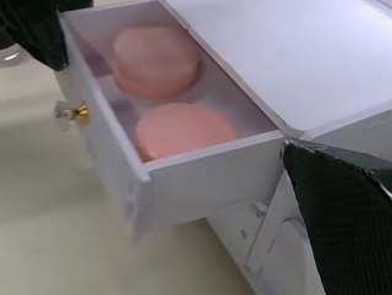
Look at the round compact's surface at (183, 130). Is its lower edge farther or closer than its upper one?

closer

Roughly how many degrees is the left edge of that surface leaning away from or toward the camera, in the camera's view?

toward by 7°

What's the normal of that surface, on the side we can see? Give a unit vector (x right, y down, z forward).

[0.10, -0.73, -0.67]

